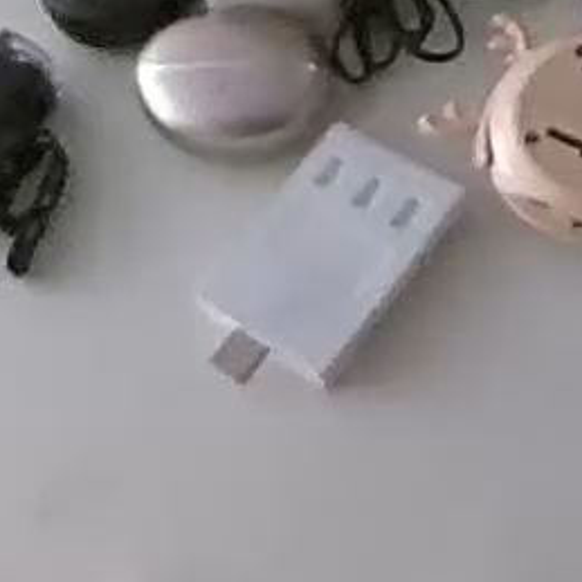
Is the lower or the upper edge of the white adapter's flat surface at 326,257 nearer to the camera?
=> lower
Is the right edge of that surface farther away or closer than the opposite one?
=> closer
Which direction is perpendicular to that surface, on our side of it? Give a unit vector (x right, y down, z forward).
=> (-0.21, -0.40, -0.89)
